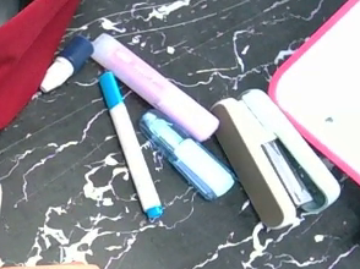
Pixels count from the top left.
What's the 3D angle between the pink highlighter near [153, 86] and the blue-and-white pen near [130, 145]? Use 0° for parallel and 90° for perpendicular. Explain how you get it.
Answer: Ends: left [94, 40]; right [213, 134]
Axis, right to left (right, down, forward): (-0.76, -0.65, 0.06)
Other ends: upper [104, 72]; lower [155, 218]
Other axis, lower to upper: (-0.34, -0.89, 0.30)
Result: 31°.
